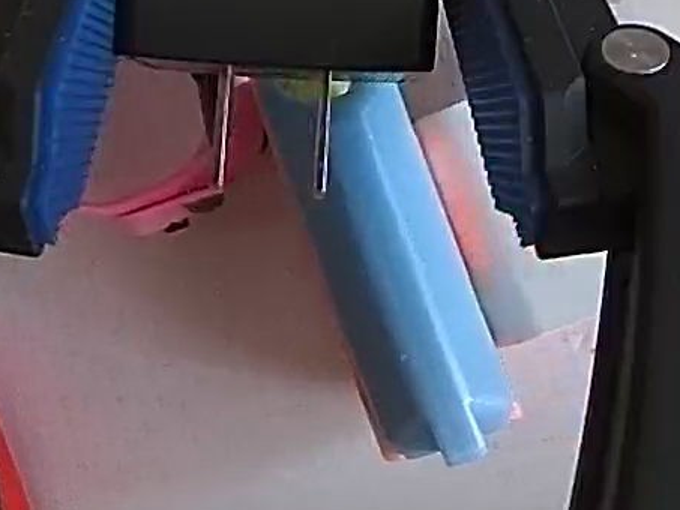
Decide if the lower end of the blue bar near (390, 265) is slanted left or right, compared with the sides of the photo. right
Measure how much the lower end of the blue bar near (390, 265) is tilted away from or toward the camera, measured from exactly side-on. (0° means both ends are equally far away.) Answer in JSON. {"direction": "away", "degrees": 6}
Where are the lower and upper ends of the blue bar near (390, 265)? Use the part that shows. (460, 466) and (323, 58)
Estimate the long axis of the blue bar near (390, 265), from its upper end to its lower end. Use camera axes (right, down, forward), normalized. [0.29, 0.95, 0.06]
